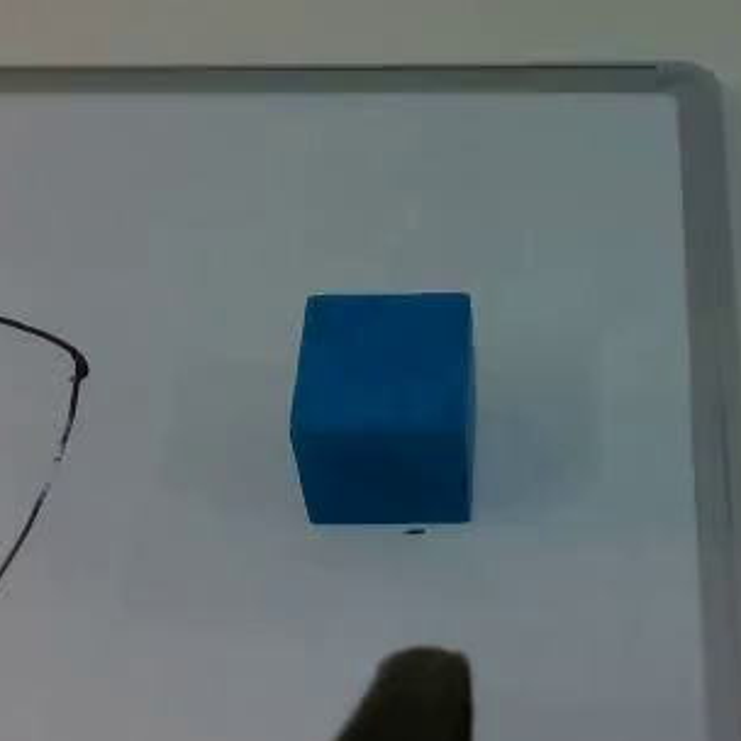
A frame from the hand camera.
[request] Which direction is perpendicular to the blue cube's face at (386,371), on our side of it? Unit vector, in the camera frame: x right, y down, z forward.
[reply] x=-0.10, y=-0.60, z=-0.79
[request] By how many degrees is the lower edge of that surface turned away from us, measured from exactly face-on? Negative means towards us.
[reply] -37
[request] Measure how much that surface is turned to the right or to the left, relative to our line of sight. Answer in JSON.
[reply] {"direction": "left", "degrees": 7}
